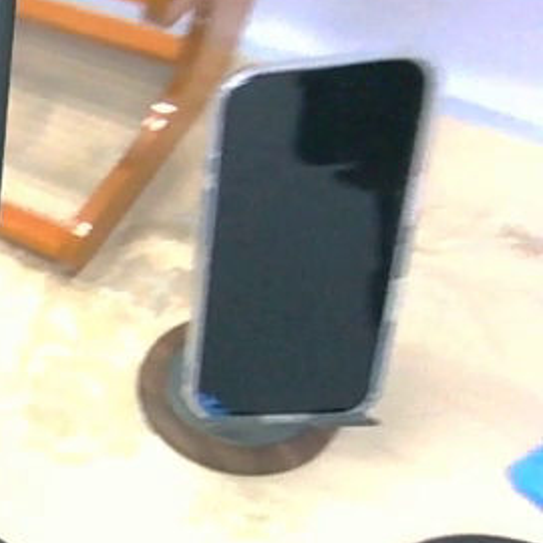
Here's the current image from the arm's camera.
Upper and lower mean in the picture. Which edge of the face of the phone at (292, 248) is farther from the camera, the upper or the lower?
lower
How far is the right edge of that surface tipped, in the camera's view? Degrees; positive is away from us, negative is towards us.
19
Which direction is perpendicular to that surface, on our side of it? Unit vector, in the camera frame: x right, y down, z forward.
[0.30, 0.29, -0.91]
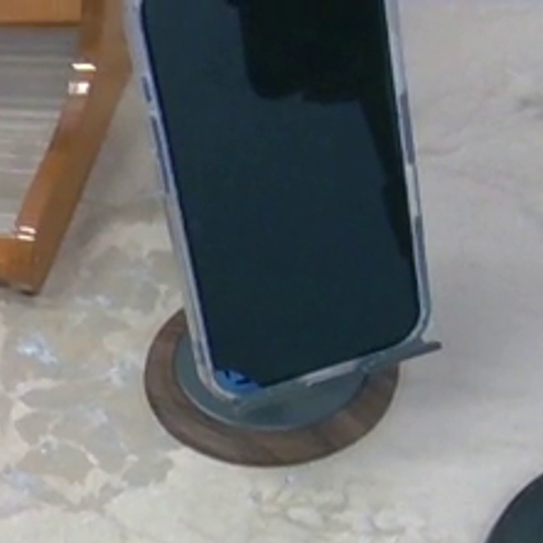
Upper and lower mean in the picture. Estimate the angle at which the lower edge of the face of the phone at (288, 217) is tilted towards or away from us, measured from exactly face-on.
away by 8°
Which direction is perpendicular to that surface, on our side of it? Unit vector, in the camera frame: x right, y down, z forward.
[0.36, 0.17, -0.92]
